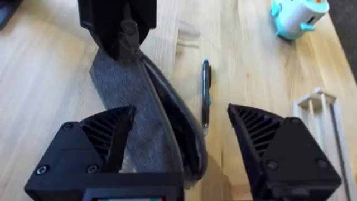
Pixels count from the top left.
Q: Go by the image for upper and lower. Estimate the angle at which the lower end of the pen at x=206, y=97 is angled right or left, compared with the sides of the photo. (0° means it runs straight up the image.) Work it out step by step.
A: Ends: lower x=205, y=135; upper x=207, y=58
Result: Left by 2°
